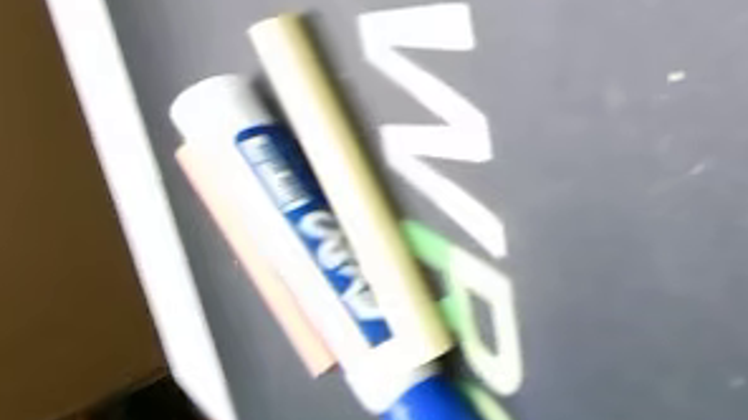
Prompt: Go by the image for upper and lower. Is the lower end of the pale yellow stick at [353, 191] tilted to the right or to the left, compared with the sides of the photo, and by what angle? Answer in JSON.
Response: {"direction": "right", "degrees": 26}

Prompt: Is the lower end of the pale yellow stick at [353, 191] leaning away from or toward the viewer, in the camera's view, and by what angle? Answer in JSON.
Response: {"direction": "toward", "degrees": 3}

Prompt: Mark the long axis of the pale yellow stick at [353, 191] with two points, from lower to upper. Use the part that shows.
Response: [435, 358] and [268, 19]

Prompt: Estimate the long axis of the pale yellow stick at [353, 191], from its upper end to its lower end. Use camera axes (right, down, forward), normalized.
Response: x=0.43, y=0.90, z=-0.02

